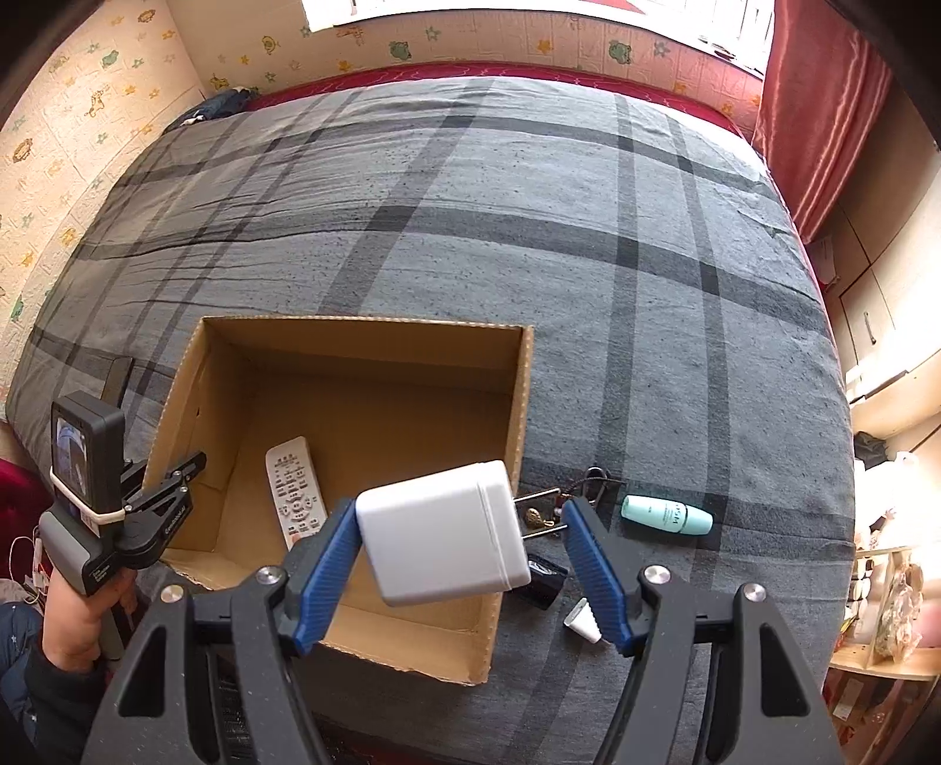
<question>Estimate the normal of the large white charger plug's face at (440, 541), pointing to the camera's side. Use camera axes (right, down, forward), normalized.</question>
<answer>(-0.09, -0.31, -0.95)</answer>
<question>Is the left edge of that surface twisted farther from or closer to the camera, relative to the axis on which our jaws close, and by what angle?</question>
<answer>farther by 6°</answer>
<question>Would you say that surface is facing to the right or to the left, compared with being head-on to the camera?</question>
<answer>left</answer>
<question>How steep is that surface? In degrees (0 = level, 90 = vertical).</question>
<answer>7°</answer>
